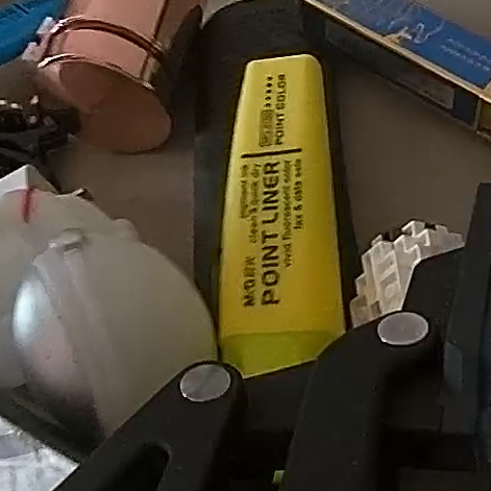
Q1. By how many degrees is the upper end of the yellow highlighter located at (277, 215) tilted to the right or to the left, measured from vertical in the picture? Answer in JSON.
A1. {"direction": "left", "degrees": 1}

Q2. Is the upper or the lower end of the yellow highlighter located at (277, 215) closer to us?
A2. lower

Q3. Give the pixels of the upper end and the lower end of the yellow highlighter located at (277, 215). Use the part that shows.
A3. (278, 52) and (287, 376)

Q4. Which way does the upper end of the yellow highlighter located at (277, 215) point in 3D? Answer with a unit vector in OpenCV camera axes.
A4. (0.02, -0.89, 0.45)

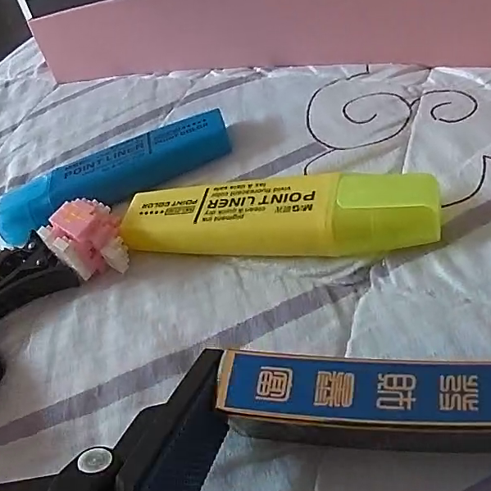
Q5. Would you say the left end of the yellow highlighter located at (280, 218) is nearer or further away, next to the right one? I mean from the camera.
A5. further away

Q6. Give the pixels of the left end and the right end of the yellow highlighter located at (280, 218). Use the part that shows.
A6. (120, 227) and (441, 211)

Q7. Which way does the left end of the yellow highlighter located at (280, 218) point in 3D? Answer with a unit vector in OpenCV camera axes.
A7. (-0.92, 0.03, 0.40)

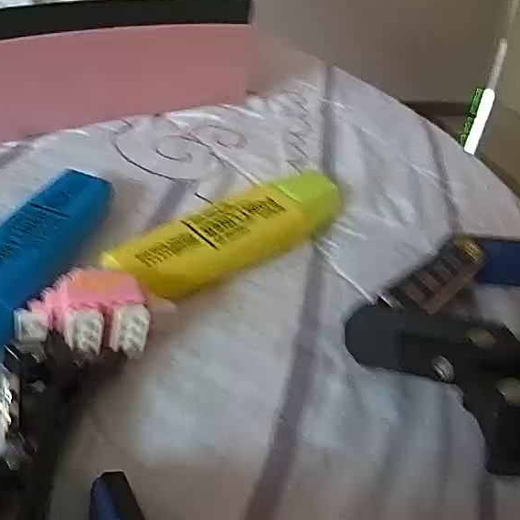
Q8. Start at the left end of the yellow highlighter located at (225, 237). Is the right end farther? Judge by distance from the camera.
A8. yep

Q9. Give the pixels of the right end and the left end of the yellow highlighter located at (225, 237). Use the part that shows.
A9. (340, 191) and (110, 285)

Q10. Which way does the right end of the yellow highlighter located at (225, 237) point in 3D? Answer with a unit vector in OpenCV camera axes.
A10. (0.68, -0.31, 0.66)

